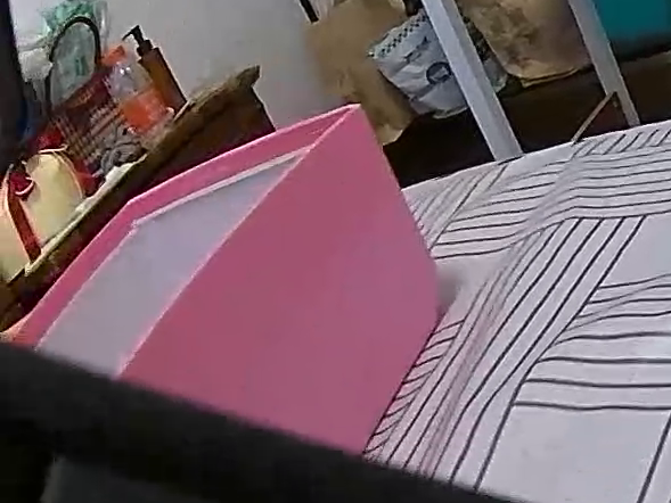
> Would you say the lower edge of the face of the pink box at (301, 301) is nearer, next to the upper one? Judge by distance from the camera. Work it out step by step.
Normal (right, down, forward): [0.70, -0.17, -0.70]
Result: Yes.
